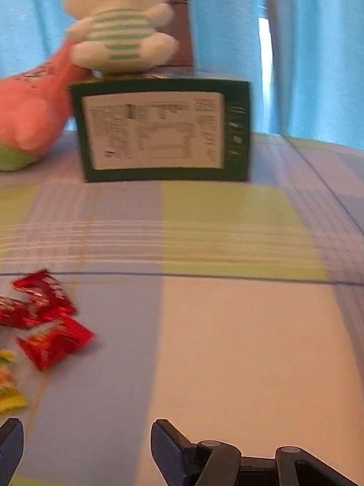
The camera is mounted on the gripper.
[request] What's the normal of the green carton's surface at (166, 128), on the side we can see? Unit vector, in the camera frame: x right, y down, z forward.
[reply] [0.03, 0.51, -0.86]
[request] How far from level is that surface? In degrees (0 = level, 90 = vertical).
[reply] 86°
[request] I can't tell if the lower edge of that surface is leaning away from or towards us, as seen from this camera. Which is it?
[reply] away
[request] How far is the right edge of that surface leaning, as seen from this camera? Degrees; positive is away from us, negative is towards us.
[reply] 1
